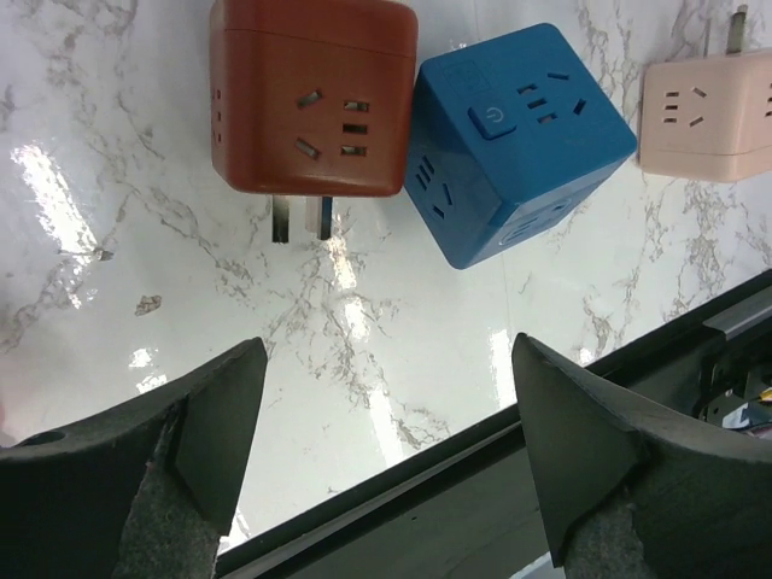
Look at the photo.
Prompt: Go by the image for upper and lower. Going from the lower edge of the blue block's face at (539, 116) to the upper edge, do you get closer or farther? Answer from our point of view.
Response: Farther

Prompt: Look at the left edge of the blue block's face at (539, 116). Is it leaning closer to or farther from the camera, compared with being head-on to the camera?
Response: Closer to the camera

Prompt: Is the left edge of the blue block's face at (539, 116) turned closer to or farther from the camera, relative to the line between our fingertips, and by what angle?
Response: 8 degrees closer to the camera

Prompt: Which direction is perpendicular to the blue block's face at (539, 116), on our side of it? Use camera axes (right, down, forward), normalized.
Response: x=0.12, y=-0.27, z=-0.96

